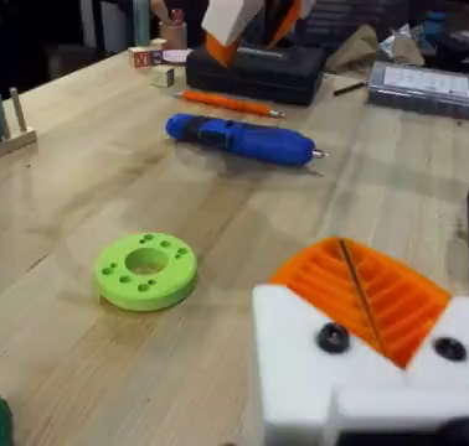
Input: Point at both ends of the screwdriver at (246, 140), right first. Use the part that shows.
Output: (325, 157) and (166, 122)
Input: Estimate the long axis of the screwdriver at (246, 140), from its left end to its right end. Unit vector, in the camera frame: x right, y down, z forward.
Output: [0.92, 0.26, -0.30]
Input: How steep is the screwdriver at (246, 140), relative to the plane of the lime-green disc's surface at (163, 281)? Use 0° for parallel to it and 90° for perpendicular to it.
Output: 1°.
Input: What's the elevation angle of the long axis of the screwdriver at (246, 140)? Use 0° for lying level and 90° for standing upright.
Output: 1°.
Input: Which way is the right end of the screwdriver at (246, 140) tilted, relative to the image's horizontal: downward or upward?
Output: Downward.
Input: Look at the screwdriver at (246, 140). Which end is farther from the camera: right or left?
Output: The left end.
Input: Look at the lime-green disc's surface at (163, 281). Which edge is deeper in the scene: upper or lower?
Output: The upper edge.
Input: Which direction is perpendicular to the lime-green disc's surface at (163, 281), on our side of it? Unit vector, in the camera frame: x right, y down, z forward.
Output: [0.06, -0.81, -0.58]
